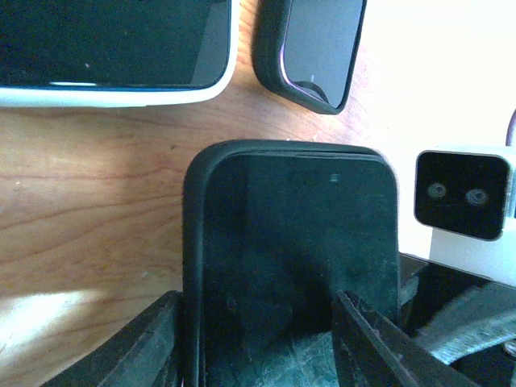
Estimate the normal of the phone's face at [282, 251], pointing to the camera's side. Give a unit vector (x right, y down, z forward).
[0.50, 0.05, -0.87]
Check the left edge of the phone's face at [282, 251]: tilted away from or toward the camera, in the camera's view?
toward the camera
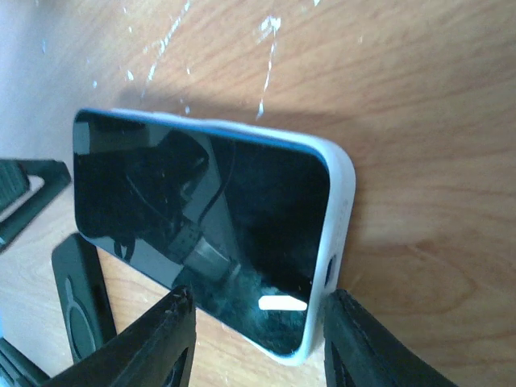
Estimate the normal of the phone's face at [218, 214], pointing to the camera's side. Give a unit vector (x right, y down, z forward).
[-0.60, 0.13, -0.79]
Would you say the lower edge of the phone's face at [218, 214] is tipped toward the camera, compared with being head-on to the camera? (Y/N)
N
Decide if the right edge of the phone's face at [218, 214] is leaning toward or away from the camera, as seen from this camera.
toward the camera
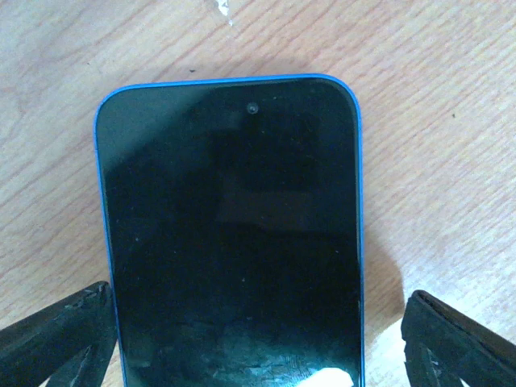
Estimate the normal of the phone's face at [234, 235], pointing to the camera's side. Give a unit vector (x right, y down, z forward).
[-0.01, 0.11, -0.99]
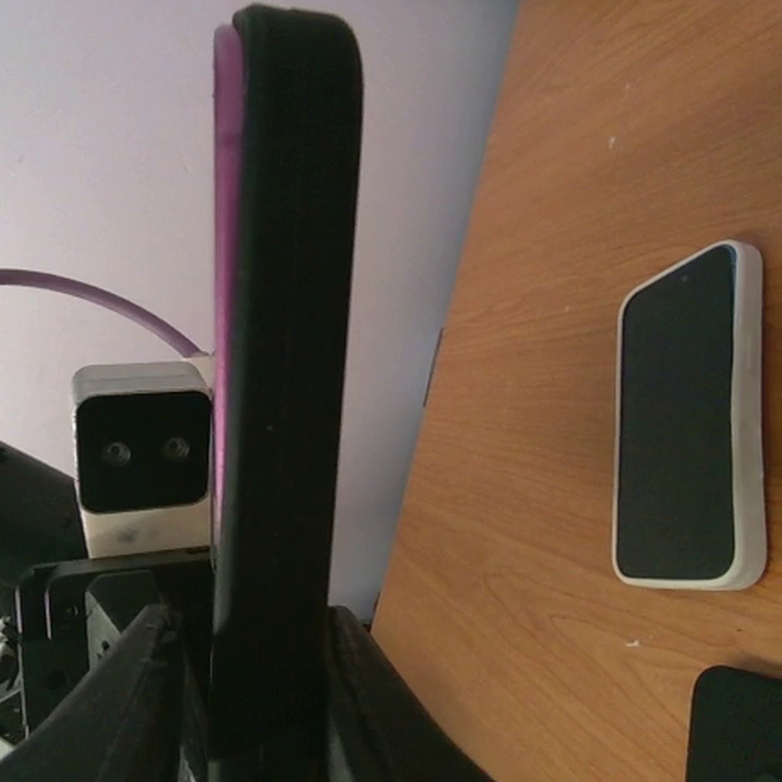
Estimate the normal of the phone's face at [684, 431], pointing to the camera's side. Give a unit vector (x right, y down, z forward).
[-0.93, -0.21, -0.29]
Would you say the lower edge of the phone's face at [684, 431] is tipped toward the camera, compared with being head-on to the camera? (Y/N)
Y
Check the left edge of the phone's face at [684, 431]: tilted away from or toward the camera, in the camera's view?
away from the camera
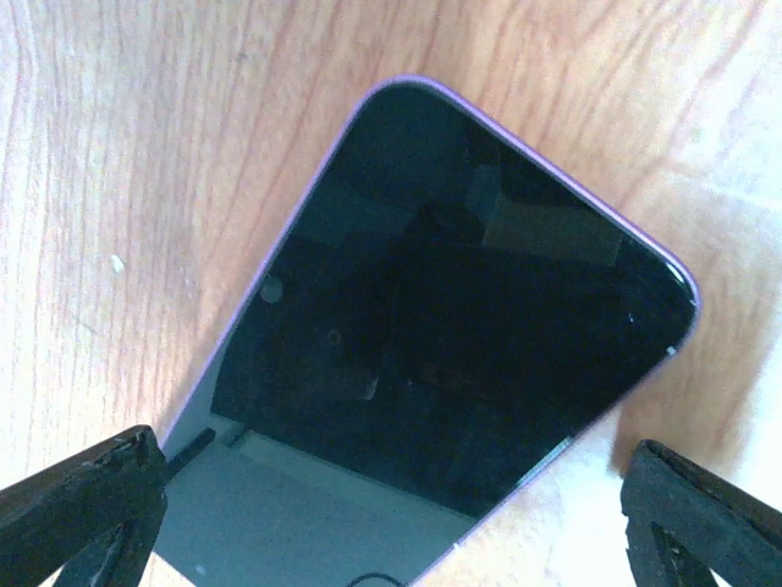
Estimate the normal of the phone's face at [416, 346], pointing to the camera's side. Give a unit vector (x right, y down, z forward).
[-0.29, 0.28, -0.91]
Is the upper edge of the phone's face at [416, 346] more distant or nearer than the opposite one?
nearer
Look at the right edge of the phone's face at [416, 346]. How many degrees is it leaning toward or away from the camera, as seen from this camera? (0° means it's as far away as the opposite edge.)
15 degrees toward the camera
